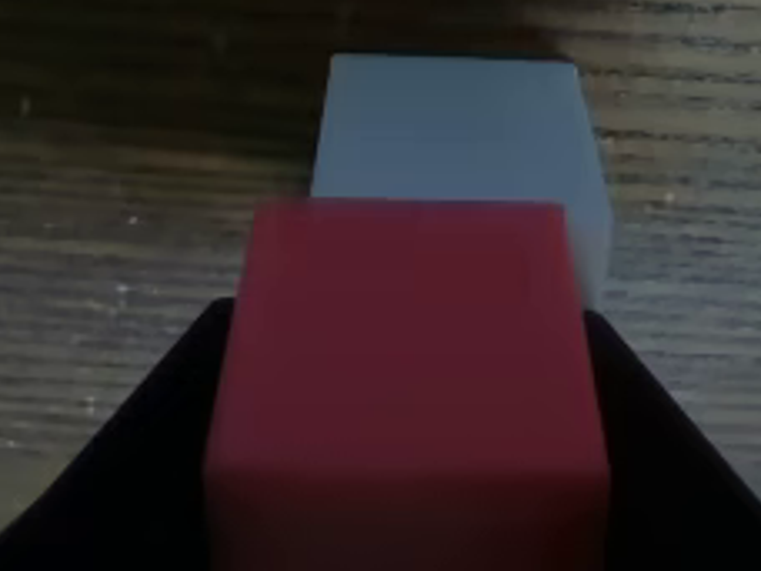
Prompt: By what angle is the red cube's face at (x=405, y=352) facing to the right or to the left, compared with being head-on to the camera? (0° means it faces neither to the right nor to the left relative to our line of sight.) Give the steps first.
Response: Normal (right, down, forward): x=0.01, y=-0.69, z=-0.73
Result: 2 degrees right

